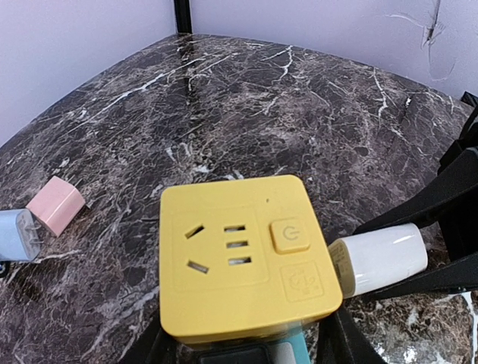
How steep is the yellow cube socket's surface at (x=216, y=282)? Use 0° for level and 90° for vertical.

2°

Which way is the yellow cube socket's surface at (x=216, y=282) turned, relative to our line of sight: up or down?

Up

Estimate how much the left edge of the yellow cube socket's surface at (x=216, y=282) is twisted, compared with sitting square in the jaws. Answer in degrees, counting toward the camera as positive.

1

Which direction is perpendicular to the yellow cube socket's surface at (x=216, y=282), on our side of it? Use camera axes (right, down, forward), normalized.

x=0.02, y=-0.65, z=-0.76

